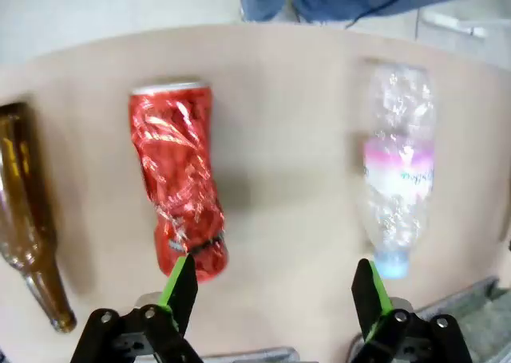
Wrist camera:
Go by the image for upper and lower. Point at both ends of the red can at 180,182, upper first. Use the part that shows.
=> 164,83 and 202,280
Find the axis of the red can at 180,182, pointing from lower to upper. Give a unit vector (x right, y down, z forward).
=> x=-0.08, y=-0.92, z=-0.39
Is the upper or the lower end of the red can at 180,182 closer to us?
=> The upper end
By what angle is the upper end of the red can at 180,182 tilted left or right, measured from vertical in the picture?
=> 11° left
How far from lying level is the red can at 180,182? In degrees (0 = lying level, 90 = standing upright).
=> 4°
